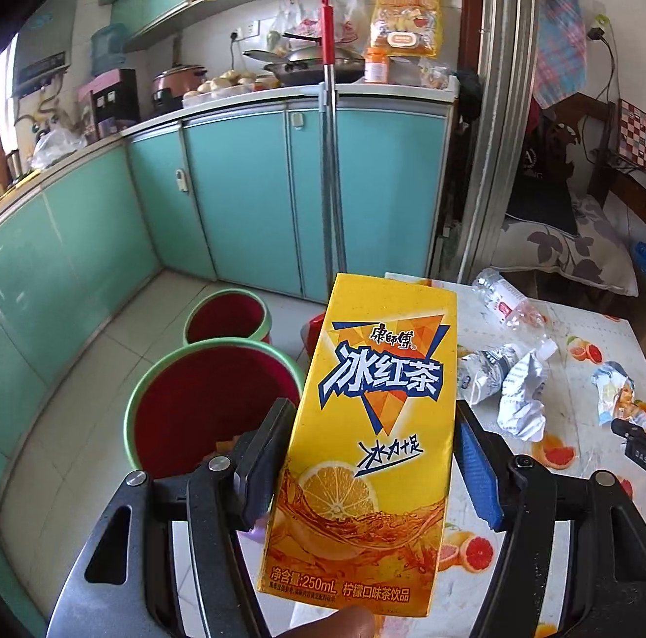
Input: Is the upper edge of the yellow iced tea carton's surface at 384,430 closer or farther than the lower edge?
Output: Farther.
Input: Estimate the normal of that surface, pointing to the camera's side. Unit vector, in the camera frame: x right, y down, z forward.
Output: [-0.03, -0.58, -0.81]
